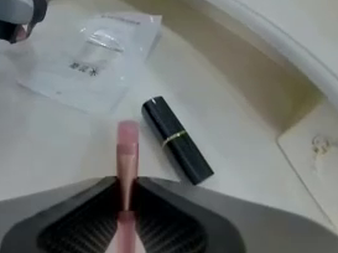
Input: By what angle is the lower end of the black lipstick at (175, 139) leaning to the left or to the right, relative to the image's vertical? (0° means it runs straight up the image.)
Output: 33° right
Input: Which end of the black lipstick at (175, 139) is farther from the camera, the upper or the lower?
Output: upper
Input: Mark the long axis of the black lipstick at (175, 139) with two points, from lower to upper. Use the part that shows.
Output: (203, 181) and (149, 99)
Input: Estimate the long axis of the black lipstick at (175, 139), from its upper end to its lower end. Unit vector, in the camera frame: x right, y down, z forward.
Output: [0.52, 0.80, -0.31]
